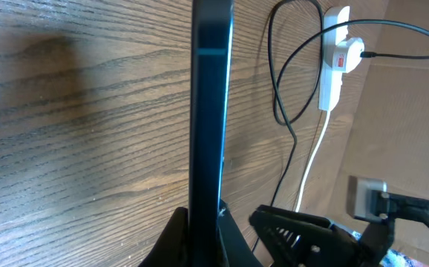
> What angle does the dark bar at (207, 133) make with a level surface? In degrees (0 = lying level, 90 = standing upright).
2°
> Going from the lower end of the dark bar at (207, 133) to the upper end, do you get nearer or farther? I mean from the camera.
nearer
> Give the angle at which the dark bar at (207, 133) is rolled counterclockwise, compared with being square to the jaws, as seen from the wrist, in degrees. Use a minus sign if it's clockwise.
-1
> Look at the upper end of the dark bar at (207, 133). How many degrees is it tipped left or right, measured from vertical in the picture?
3° right
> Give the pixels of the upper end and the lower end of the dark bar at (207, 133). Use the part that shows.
(214, 0) and (200, 266)
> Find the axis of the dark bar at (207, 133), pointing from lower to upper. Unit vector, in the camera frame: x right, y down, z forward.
x=0.06, y=-0.96, z=-0.29
